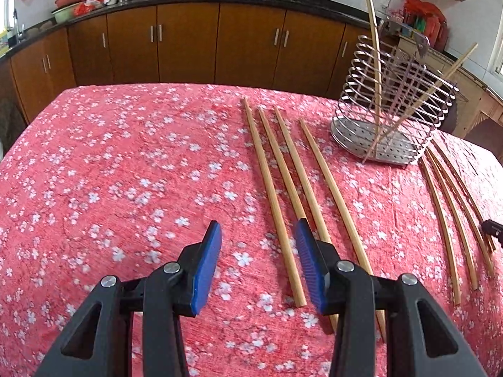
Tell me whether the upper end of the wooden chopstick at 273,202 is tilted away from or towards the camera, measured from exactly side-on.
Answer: away from the camera
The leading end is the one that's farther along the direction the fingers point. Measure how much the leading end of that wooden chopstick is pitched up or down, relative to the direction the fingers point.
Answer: up by 32°
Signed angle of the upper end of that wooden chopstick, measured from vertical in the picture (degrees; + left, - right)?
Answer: 15
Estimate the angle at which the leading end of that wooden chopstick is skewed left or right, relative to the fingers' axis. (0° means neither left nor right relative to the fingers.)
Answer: left by 12°
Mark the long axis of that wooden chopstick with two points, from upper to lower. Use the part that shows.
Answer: 245,97 and 301,306
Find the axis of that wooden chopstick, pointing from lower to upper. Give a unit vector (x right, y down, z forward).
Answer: (-0.16, -0.78, 0.61)
